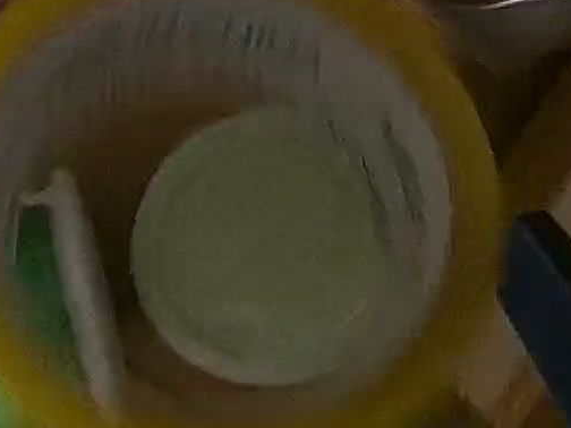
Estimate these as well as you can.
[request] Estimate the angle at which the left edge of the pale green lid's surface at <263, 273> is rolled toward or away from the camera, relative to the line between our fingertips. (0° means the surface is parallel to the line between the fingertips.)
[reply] away from the camera by 3 degrees
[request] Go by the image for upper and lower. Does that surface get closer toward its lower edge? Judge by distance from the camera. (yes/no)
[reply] no
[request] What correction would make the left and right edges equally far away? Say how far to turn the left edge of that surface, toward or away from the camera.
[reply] turn it away from the camera by 3 degrees
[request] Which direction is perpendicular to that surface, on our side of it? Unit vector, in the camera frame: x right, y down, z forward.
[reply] x=0.08, y=0.08, z=-0.99
